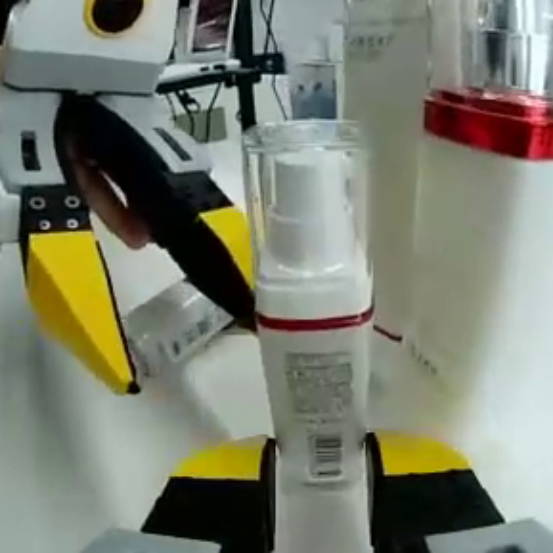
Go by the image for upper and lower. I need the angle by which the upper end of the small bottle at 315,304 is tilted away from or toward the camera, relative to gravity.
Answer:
8 degrees away from the camera
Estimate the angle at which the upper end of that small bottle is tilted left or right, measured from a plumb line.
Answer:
1 degree left
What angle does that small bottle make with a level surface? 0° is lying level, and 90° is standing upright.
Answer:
82 degrees
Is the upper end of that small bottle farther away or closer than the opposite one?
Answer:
Closer
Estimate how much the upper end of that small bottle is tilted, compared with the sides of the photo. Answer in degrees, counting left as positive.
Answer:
4
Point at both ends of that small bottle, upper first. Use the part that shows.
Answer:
301,121 and 329,486
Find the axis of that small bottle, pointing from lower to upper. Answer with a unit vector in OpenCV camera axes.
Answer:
(-0.10, -0.92, -0.38)
